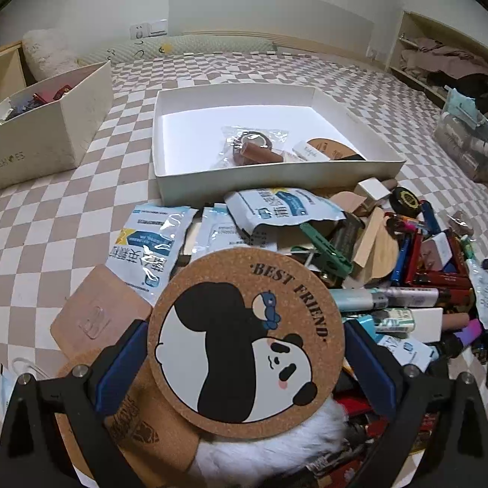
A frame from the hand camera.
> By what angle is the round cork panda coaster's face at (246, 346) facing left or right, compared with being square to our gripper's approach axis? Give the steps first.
Normal (right, down, forward): (-0.06, -0.26, -0.96)
Fingers: (-0.01, -0.21, 0.98)
Result: 5° left
